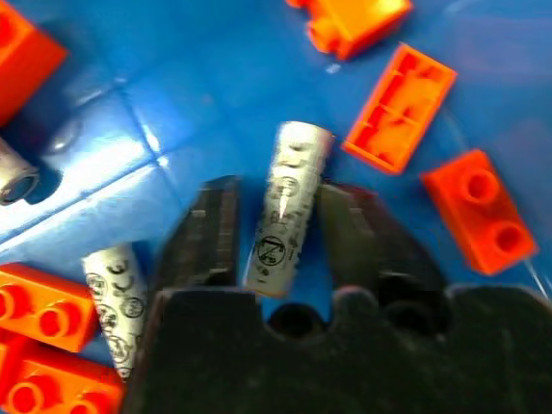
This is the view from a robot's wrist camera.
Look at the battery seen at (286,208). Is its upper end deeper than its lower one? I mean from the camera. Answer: no
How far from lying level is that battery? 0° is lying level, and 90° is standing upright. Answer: 17 deg
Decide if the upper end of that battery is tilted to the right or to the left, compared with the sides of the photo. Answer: right
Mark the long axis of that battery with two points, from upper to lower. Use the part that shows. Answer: (309,124) and (263,294)
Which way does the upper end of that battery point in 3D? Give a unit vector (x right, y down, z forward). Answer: [0.24, -0.92, -0.30]
